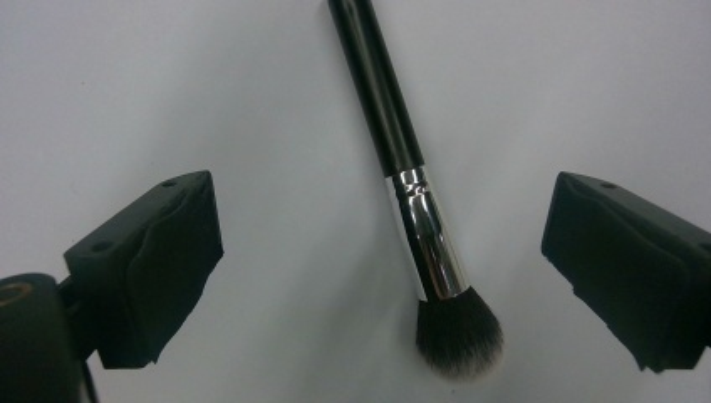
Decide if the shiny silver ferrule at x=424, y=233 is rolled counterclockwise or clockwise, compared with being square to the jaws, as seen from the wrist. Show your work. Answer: Ends: upper x=404, y=171; lower x=446, y=299
Axis, lower to upper (right, down, forward): (-0.31, -0.95, 0.02)
Fingers: (0.00, -0.30, 0.95)
Result: CCW
